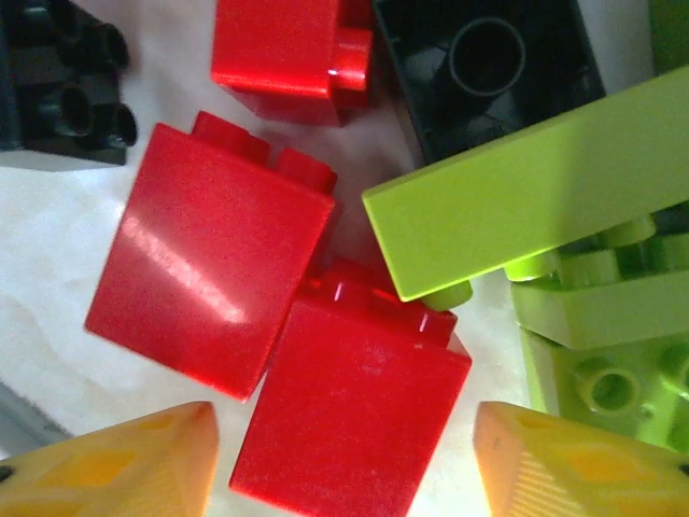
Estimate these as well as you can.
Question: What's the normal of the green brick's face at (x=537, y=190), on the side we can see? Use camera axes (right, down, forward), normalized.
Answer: (-0.06, 0.11, -0.99)

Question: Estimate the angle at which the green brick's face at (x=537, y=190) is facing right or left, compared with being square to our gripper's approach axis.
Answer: left by 4 degrees

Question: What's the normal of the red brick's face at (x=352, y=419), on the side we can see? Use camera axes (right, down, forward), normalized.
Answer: (-0.07, 0.13, -0.99)

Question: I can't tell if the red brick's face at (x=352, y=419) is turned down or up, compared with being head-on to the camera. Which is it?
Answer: down

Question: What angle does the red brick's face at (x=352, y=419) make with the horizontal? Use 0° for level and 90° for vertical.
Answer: 1 degree

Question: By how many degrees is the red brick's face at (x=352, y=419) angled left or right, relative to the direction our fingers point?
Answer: left by 4 degrees

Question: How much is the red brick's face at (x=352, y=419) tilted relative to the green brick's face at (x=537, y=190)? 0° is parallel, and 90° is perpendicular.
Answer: 1 degree

